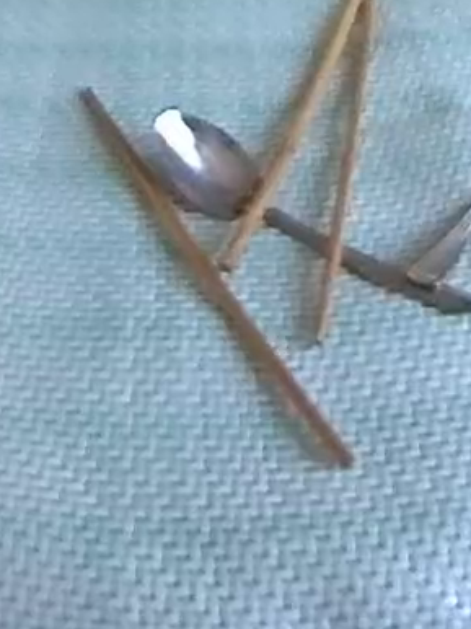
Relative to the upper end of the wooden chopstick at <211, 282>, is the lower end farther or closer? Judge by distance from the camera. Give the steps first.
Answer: Ends: lower <349, 466>; upper <82, 89>
Axis, upper to lower (right, down, forward): (0.47, 0.69, -0.54)
Result: closer
